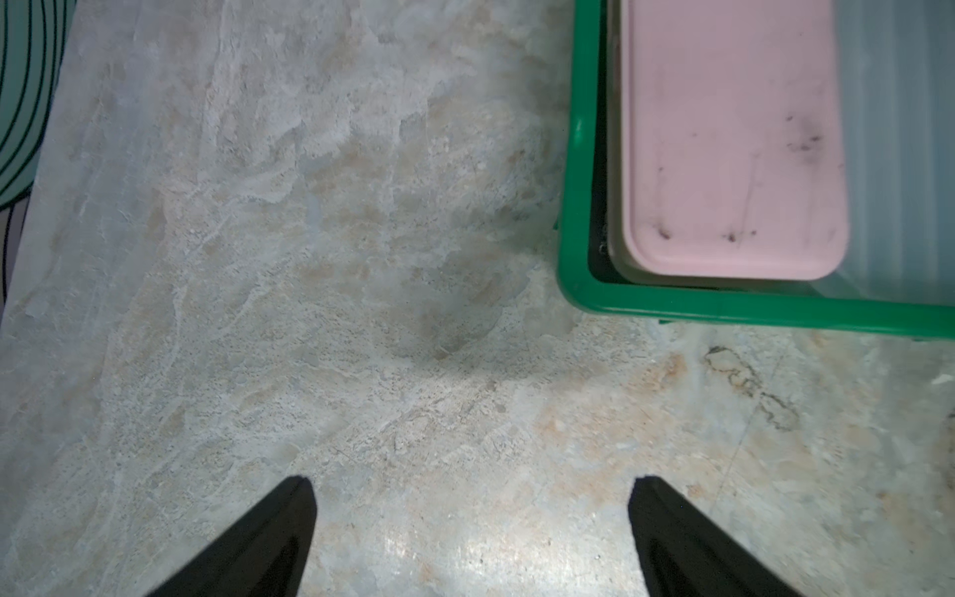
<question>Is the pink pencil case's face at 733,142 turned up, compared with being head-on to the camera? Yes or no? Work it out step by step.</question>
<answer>Normal (right, down, forward): [0.01, -0.11, -0.99]
Result: yes</answer>
